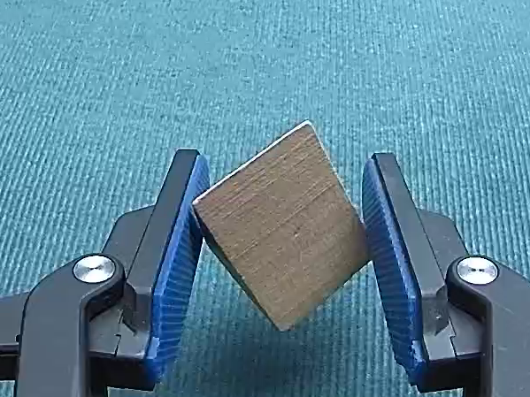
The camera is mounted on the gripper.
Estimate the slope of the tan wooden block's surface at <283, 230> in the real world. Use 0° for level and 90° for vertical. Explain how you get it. Normal (right, down, forward): x=0.33, y=0.15, z=-0.93
Up: x=0.02, y=-0.42, z=-0.91
Result: 38 deg
